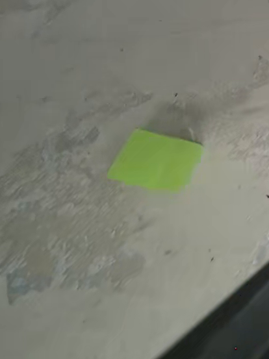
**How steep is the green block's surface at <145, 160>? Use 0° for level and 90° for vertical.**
2°.

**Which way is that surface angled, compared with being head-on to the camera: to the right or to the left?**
Left.

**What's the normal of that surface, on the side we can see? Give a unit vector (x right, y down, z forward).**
[-0.57, -0.15, -0.81]

